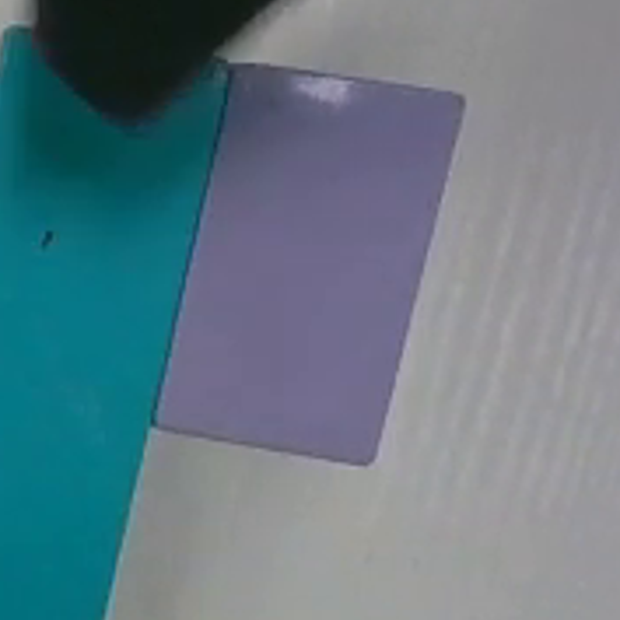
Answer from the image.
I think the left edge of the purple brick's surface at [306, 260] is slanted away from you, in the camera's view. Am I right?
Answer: No
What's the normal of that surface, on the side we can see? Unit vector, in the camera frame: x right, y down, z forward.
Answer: [0.34, -0.02, -0.94]
